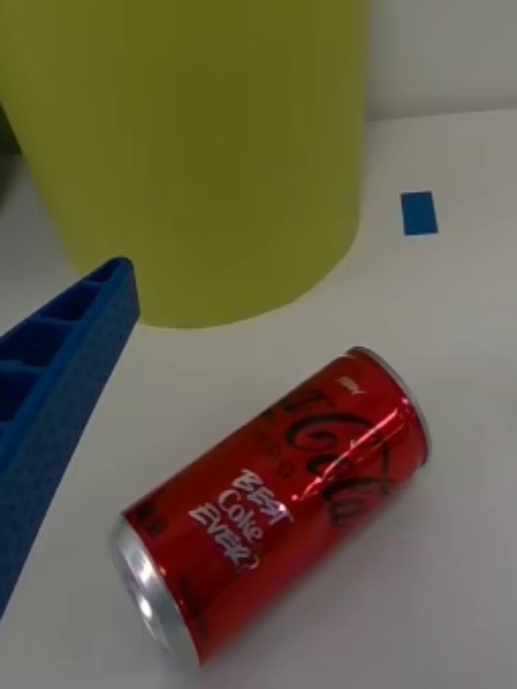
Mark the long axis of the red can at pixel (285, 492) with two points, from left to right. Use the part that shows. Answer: (141, 615) and (407, 389)
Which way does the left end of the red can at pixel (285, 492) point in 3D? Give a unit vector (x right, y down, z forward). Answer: [-0.80, 0.51, -0.32]
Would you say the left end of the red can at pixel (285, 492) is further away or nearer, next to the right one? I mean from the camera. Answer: nearer
